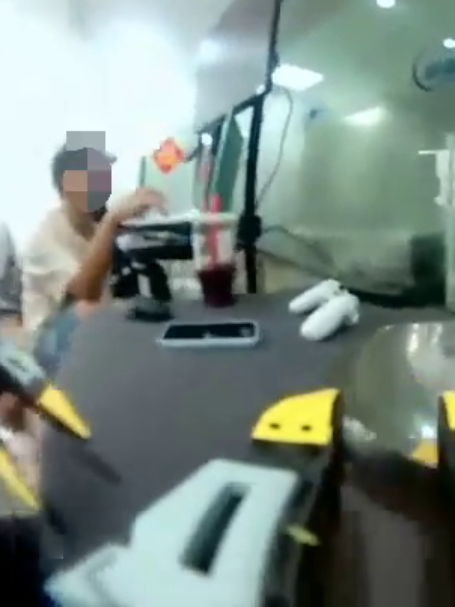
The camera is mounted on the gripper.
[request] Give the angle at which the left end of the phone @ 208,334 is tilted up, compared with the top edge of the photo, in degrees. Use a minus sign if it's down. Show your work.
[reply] Ends: left 156,334; right 260,332
Result: -1
